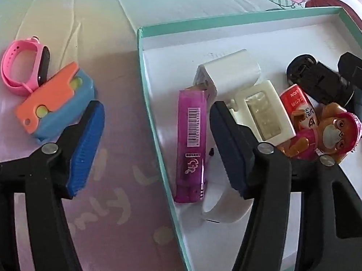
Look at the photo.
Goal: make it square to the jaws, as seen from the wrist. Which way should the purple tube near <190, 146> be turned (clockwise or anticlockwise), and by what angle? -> Turn it anticlockwise by 1°.
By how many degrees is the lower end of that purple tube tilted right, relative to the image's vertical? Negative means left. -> -1
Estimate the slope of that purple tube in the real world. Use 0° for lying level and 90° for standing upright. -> 21°.
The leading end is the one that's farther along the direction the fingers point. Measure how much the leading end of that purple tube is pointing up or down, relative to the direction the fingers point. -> Up by 58°.
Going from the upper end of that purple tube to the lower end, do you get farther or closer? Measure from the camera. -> Farther.
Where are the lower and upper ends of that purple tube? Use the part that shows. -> <188, 203> and <191, 89>
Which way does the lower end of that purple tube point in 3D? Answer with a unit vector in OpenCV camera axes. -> (-0.01, 0.99, 0.10)
